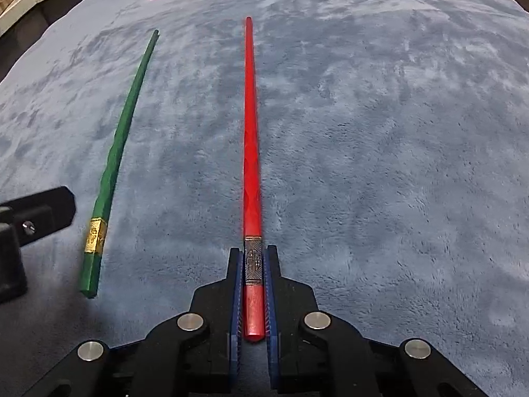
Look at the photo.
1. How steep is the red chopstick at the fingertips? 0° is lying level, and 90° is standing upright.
3 deg
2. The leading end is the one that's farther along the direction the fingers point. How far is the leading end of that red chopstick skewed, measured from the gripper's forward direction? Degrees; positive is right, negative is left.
-1
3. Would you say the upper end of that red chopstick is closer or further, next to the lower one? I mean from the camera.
Further
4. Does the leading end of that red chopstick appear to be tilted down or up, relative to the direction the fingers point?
Up
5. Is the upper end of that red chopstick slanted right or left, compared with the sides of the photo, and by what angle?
1 deg left
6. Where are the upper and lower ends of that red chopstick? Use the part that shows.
(249, 16) and (254, 341)
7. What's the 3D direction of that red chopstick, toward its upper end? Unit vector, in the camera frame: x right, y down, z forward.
[-0.04, -0.81, 0.58]
